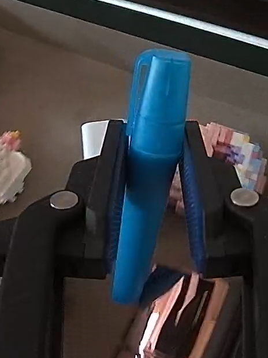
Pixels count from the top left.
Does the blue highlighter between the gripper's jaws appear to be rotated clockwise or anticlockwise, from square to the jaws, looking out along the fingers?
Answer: Clockwise
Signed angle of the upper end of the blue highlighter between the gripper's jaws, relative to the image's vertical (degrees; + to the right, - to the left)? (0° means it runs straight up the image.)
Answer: 10
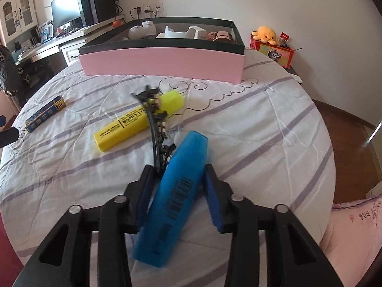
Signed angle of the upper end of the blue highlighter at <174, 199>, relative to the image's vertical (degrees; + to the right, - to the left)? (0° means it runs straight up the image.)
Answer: 21
